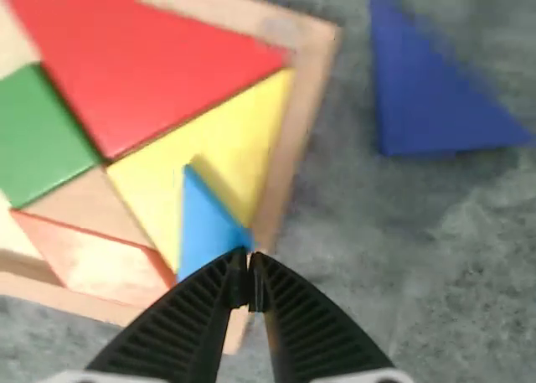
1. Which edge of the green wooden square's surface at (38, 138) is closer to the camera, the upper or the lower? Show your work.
Normal (right, down, forward): [-0.03, 0.24, -0.97]
Result: Upper
